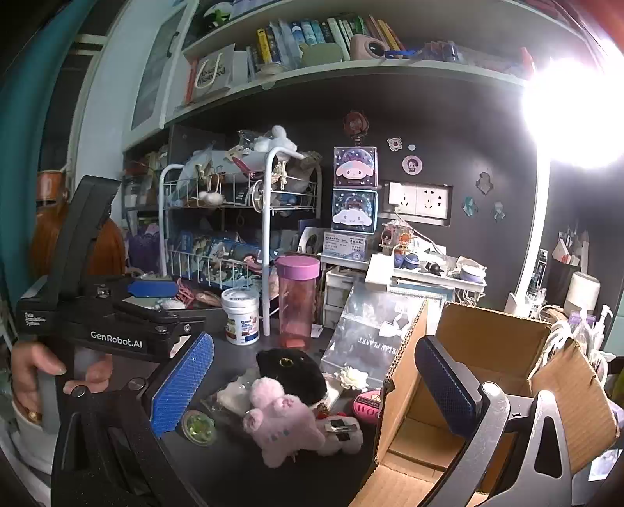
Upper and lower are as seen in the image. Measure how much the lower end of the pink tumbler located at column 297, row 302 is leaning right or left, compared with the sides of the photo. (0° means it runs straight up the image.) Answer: Left by 1°.
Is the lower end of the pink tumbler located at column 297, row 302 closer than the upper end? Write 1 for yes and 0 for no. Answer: 0
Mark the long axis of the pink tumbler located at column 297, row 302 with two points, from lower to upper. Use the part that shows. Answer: column 297, row 349 and column 298, row 255
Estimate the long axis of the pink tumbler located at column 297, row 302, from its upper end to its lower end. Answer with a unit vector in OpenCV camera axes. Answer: [-0.03, 0.96, 0.28]
